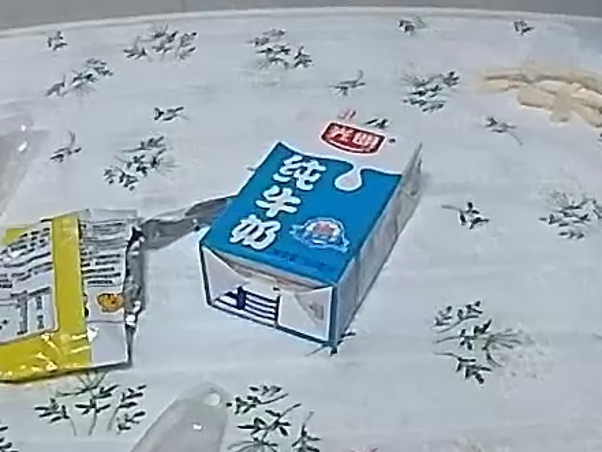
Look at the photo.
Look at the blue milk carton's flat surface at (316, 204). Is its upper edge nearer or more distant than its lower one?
More distant

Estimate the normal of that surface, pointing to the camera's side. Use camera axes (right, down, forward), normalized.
[-0.03, -0.75, -0.66]

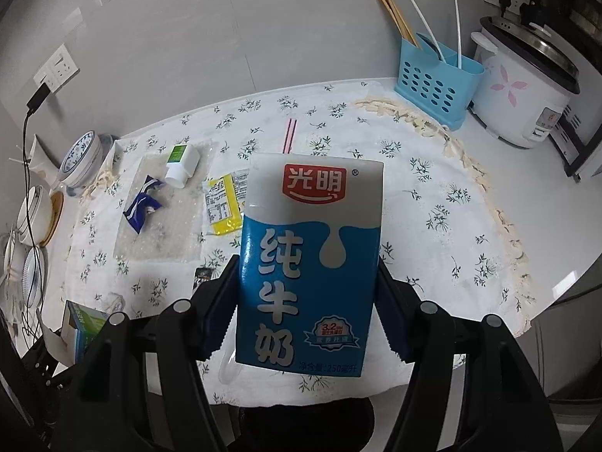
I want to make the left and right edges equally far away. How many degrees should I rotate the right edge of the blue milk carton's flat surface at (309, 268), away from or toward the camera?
Turn it 4 deg away from the camera

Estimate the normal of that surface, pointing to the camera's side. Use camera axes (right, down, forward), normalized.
[-0.10, -0.06, -0.99]

